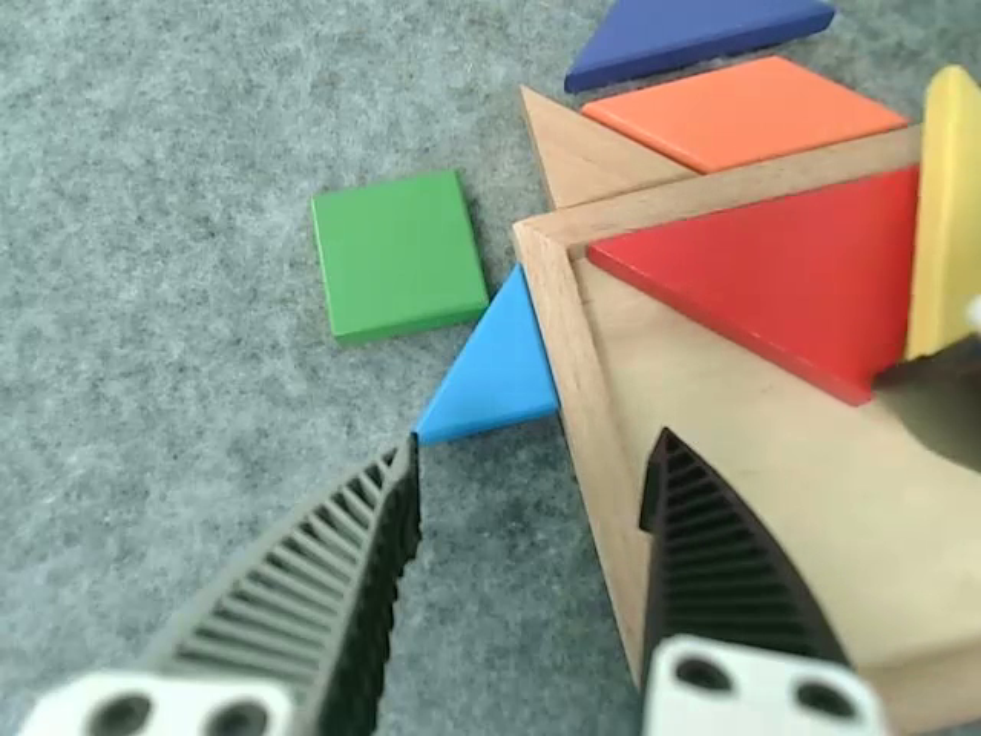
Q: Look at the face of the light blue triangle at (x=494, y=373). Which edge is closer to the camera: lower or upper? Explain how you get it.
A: Normal (right, down, forward): x=0.05, y=-0.24, z=-0.97
Result: lower
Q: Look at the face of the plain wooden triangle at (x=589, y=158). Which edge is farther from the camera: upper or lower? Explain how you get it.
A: Normal (right, down, forward): x=0.08, y=-0.29, z=-0.95
Result: upper
